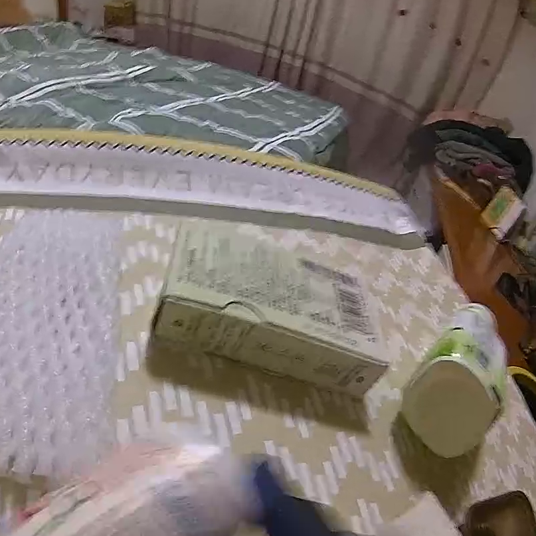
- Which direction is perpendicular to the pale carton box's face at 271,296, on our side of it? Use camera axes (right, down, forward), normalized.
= x=0.37, y=-0.76, z=-0.54
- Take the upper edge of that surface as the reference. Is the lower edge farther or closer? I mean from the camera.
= Closer
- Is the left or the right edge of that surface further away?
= Right
